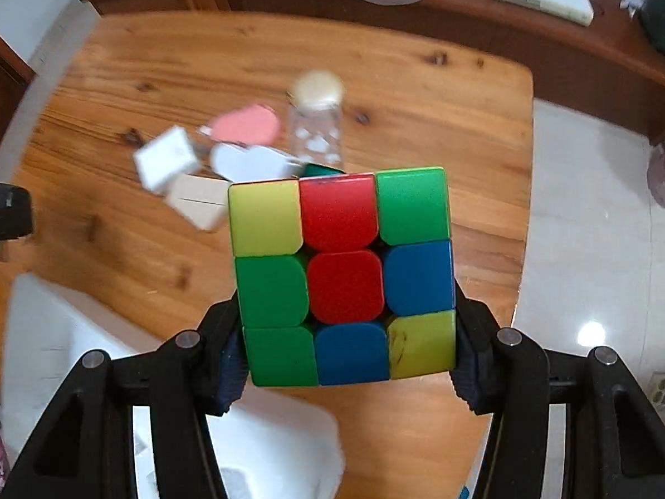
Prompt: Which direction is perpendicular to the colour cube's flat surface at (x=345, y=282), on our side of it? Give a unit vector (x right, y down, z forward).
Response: x=-0.02, y=0.09, z=-1.00

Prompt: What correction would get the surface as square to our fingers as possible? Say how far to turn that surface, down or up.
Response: Turn it down by 21°

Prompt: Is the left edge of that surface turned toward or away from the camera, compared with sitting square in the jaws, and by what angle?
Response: Toward by 2°

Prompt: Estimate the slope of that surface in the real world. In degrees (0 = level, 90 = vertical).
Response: 16°

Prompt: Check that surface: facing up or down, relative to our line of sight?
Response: Down

